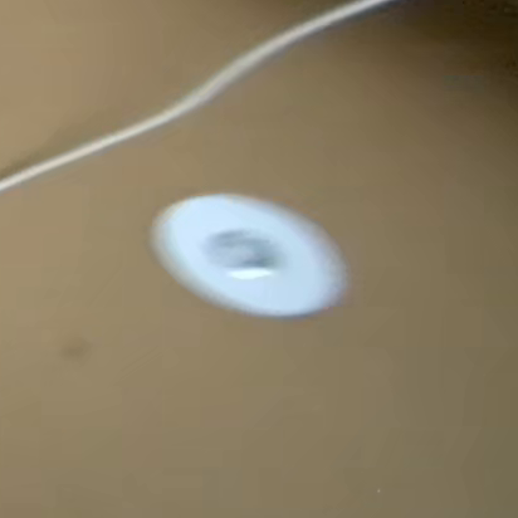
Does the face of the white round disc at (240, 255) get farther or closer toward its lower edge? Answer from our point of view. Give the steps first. Normal (right, down, forward): [0.33, -0.57, -0.75]
Result: Closer.
